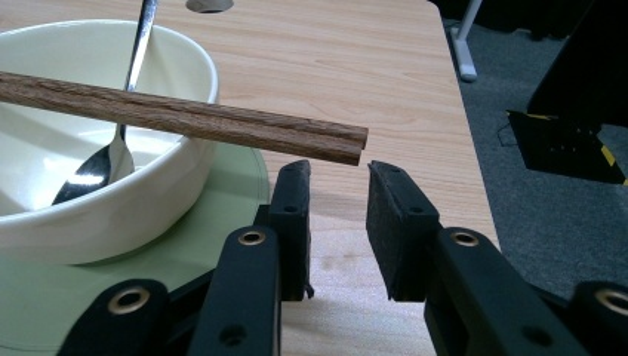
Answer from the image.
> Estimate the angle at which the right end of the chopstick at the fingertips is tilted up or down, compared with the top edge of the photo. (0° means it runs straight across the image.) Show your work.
Ends: right (364, 149); left (0, 84)
Result: Down by 10°.
